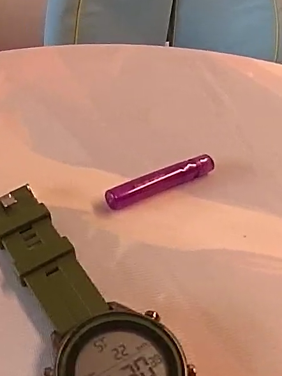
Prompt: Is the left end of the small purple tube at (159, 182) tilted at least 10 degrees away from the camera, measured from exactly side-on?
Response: no

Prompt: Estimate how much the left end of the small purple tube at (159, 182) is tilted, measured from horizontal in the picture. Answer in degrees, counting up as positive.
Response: -22

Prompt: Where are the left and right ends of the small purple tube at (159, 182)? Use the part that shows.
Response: (106, 204) and (214, 161)

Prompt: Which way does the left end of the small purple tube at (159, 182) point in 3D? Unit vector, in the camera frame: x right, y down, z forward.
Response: x=-0.82, y=0.35, z=-0.45

